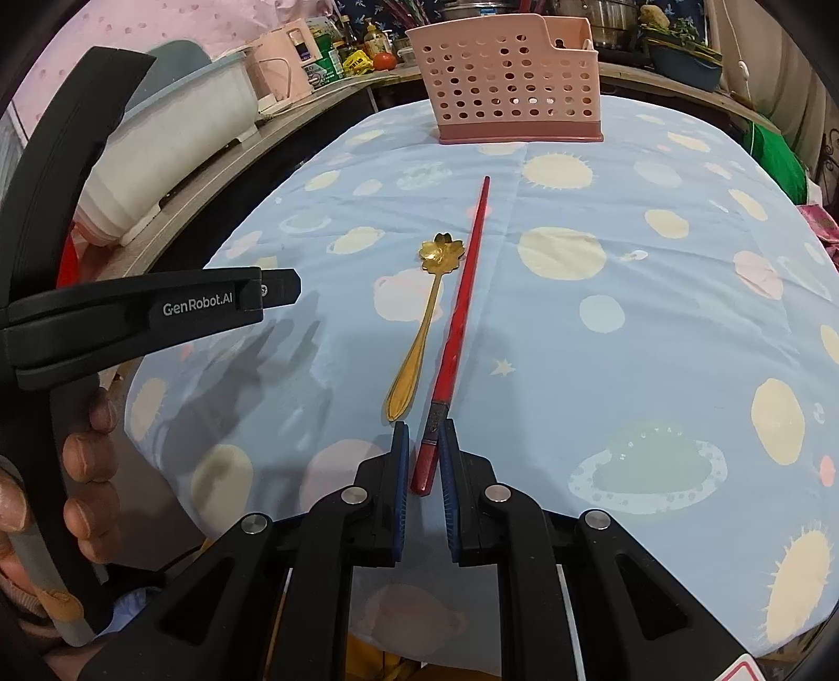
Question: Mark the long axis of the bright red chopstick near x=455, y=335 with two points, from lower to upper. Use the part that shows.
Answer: x=417, y=494 and x=487, y=176

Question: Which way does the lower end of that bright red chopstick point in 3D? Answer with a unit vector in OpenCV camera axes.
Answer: [-0.24, 0.81, -0.54]

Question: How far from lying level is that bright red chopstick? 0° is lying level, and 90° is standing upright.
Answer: 1°.

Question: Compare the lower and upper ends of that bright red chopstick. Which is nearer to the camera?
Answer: The lower end.

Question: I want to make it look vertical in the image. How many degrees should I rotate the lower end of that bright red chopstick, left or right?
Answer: Turn it 12° right.

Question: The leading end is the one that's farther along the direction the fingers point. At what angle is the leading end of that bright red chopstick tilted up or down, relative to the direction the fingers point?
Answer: 44° up.

